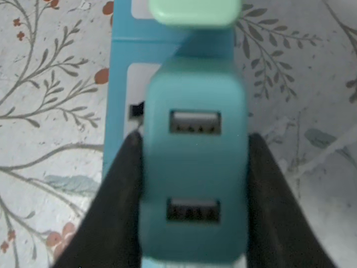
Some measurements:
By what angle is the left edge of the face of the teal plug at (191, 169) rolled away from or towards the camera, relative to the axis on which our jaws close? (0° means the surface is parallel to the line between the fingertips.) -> away by 3 degrees
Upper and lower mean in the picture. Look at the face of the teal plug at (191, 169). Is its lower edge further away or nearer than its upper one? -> further away
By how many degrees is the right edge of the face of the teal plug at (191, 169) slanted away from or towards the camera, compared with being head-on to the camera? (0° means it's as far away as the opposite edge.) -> towards by 4 degrees
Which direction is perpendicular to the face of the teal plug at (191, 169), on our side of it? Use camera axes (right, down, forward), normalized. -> [-0.10, 0.30, -0.95]
